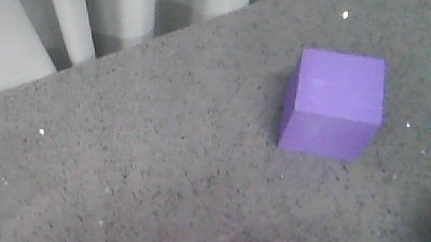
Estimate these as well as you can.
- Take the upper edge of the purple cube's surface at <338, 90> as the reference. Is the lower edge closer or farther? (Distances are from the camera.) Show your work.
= Normal (right, down, forward): (0.12, -0.52, -0.85)
Result: closer
